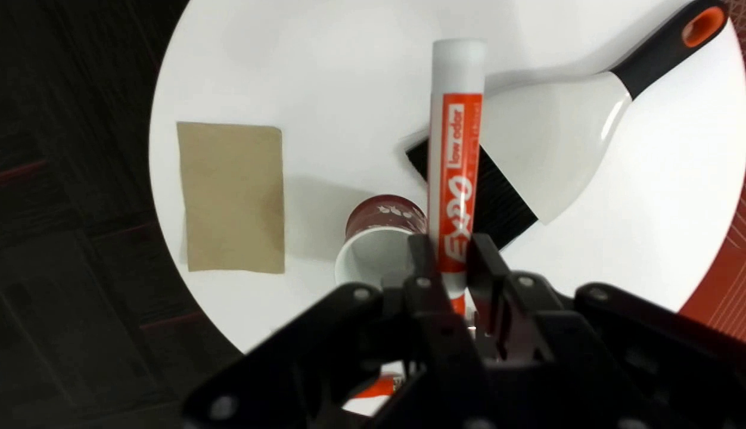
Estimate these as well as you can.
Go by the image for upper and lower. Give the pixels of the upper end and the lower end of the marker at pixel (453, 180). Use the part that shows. (459, 39) and (447, 314)
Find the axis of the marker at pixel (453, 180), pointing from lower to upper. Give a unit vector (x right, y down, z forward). [-0.01, -0.95, -0.32]
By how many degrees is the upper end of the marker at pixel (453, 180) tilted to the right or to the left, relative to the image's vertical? Right by 3°
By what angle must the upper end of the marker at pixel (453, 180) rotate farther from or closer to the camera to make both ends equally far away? Turn it farther from the camera by 15°
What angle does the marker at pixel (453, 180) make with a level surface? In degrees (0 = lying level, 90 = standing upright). 3°
